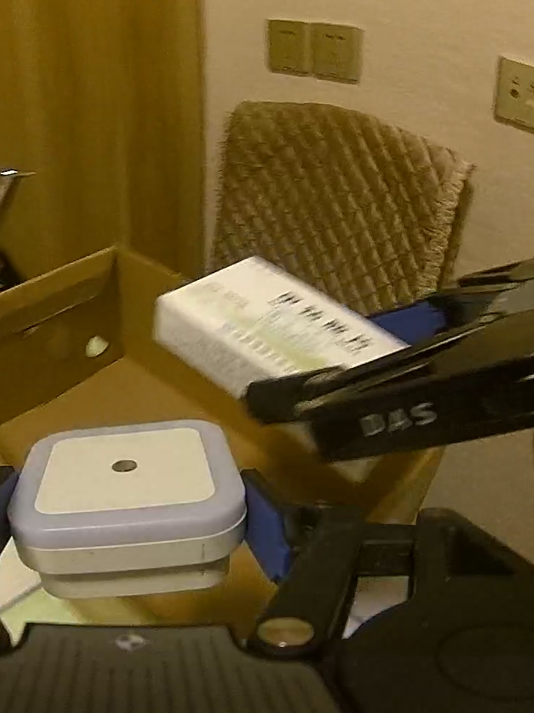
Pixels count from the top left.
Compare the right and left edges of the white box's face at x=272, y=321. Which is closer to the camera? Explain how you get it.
Normal (right, down, forward): x=0.19, y=-0.75, z=-0.63
Result: The left edge.
